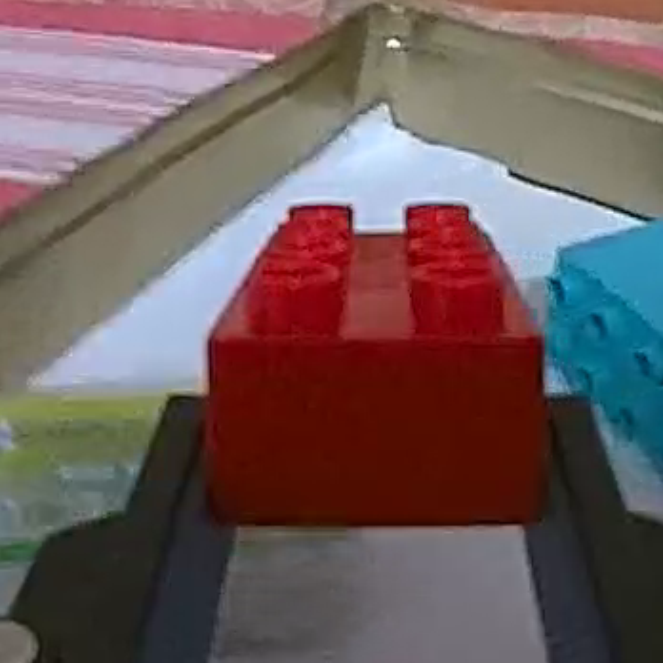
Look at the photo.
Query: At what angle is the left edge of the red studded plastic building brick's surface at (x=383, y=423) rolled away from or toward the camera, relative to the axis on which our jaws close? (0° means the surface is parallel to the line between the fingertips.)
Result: 0 degrees
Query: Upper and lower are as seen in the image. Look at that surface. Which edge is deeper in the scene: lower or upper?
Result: lower
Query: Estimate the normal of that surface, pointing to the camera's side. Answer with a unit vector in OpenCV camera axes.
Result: (-0.02, 0.29, -0.96)
